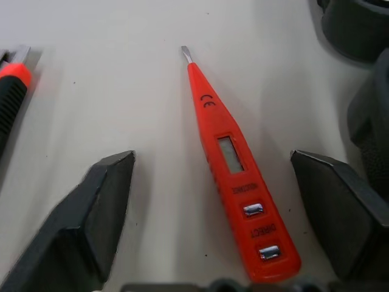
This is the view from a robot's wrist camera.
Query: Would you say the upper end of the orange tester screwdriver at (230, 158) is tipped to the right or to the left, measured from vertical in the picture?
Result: to the left
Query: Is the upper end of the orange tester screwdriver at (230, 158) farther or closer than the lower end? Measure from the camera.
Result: farther
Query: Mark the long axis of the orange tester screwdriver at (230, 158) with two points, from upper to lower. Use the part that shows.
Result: (184, 45) and (279, 281)
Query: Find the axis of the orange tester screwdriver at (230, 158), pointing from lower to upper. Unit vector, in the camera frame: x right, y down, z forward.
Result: (-0.26, -0.81, 0.52)
